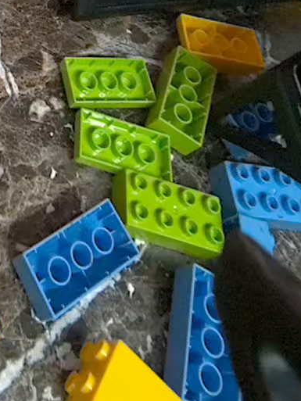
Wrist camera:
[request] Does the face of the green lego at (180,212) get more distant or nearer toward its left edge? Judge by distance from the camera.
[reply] Nearer.
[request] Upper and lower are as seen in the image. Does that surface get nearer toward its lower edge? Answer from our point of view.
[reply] Yes.
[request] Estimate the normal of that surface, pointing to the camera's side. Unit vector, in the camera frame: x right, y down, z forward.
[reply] x=0.52, y=-0.29, z=-0.80
